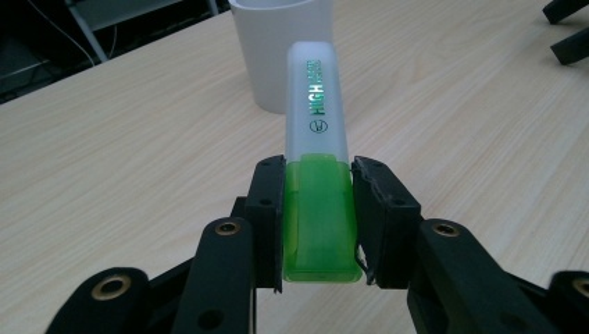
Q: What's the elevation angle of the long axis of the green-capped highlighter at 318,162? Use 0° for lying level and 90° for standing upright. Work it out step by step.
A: Ends: upper 315,41; lower 321,281
Axis, lower to upper (right, down, forward): [0.02, -0.83, 0.55]
Up: [-0.11, -0.69, -0.72]
Result: 10°
